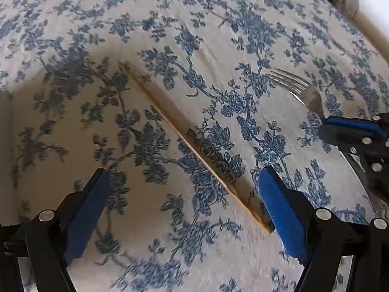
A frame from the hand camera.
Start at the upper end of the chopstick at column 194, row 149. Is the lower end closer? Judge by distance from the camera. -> yes
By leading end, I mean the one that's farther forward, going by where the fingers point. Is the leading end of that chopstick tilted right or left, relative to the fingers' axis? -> left
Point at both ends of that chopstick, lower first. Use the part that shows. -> column 270, row 233 and column 120, row 62
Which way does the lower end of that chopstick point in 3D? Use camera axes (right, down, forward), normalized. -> x=0.64, y=0.72, z=-0.26
